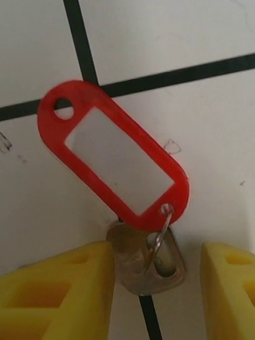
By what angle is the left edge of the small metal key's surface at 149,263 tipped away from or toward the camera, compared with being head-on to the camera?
away from the camera by 9 deg

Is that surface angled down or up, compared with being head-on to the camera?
down

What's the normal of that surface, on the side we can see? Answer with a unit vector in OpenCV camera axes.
[-0.19, 0.30, -0.94]

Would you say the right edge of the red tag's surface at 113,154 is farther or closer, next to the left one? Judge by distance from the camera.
closer

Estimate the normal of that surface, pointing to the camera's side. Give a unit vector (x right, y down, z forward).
[-0.19, 0.32, -0.93]

